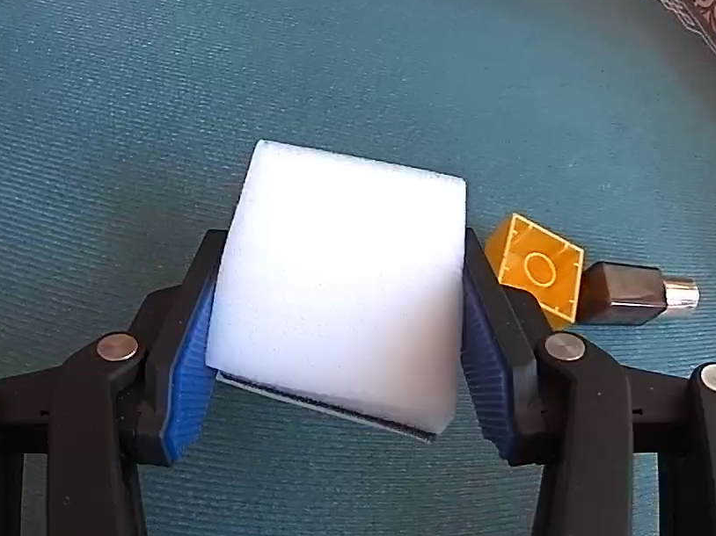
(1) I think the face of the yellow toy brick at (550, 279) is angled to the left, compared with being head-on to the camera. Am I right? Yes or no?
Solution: No.
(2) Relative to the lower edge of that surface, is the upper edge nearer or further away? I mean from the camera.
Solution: Further away.
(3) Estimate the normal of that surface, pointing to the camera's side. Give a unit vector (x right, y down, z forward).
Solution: (0.32, -0.38, -0.87)
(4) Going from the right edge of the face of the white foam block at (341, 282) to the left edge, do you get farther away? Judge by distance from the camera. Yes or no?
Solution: No.
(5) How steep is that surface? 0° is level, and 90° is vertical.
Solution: 12 degrees.
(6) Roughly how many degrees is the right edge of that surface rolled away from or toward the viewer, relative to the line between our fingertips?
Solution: 10 degrees away.
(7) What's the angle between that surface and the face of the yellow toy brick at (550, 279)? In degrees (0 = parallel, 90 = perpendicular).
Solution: 8 degrees.
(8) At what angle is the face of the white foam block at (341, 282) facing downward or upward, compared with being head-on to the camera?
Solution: 16 degrees up.
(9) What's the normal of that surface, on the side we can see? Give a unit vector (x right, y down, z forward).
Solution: (0.22, -0.30, -0.93)
